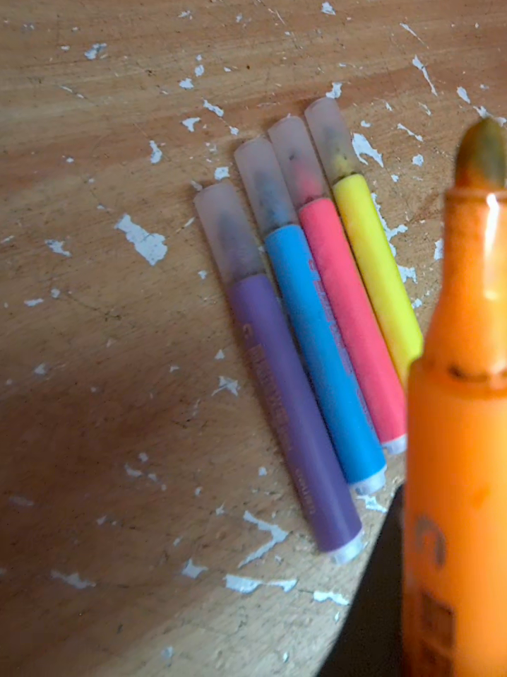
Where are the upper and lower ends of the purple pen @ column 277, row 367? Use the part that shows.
column 213, row 185 and column 346, row 562

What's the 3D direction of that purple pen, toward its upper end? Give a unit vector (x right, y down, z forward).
x=-0.36, y=-0.93, z=0.11

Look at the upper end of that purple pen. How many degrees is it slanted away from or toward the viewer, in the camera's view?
3° away from the viewer

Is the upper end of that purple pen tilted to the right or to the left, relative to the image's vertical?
To the left

